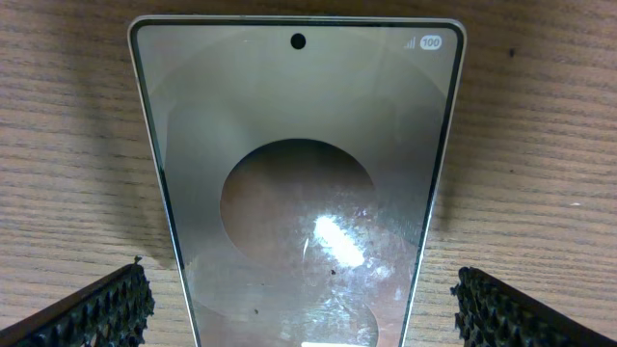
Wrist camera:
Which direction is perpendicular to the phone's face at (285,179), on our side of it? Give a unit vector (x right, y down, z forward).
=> [0.02, 0.42, -0.90]
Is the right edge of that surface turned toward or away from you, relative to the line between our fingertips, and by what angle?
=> Away from me by 2°.
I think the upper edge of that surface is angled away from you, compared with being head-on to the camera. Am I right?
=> No.
